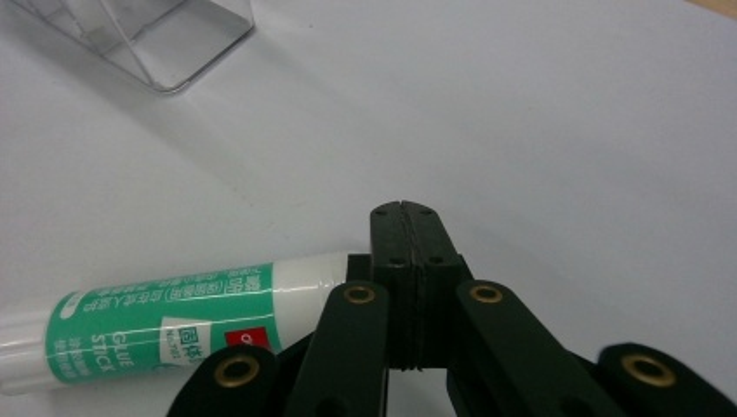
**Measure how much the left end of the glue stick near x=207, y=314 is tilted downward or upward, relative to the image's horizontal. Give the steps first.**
Ends: left x=0, y=359; right x=353, y=284
Result: down by 12°

